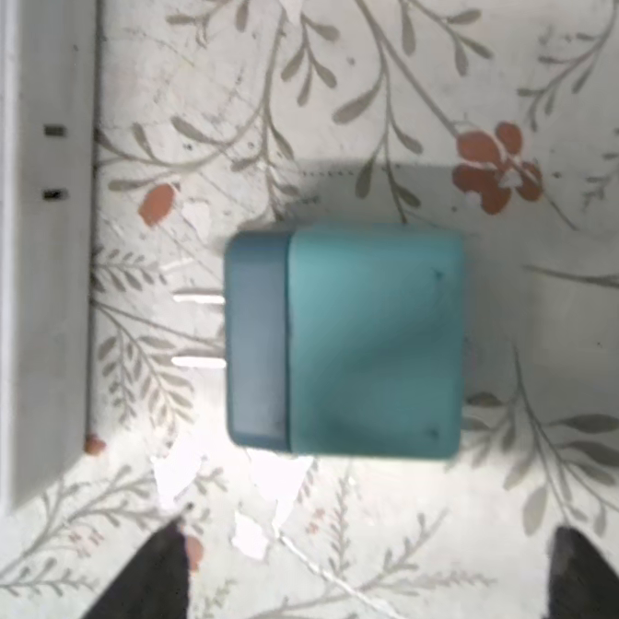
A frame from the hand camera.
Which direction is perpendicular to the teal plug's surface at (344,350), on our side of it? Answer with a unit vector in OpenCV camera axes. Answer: (-0.26, 0.21, -0.94)
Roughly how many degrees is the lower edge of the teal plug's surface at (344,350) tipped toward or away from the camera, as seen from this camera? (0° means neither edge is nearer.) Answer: away by 16°
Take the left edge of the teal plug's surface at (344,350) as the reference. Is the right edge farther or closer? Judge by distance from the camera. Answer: closer
